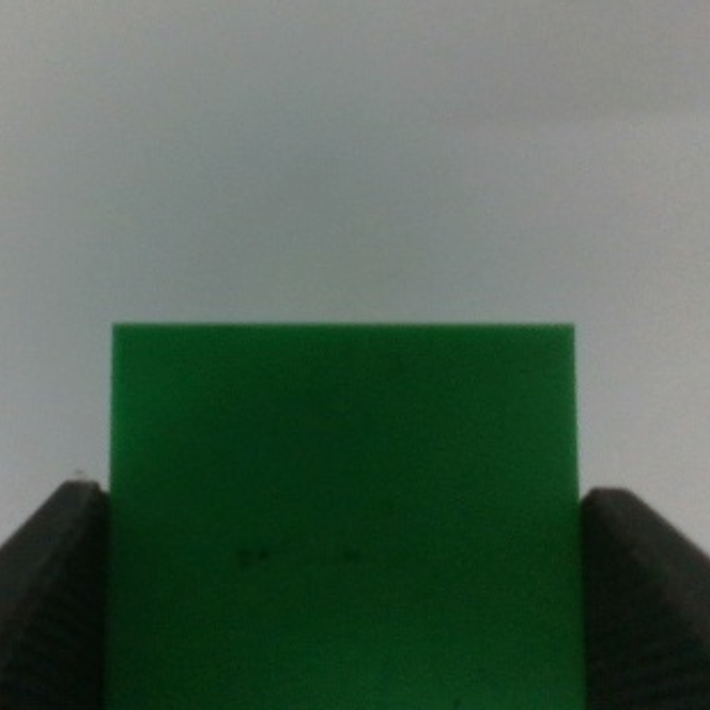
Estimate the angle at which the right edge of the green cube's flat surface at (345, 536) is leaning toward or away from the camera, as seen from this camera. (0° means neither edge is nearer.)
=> away from the camera by 5 degrees
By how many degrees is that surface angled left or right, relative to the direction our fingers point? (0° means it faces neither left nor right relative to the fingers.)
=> right by 1 degree
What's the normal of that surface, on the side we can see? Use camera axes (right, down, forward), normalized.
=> (0.09, -0.14, -0.99)
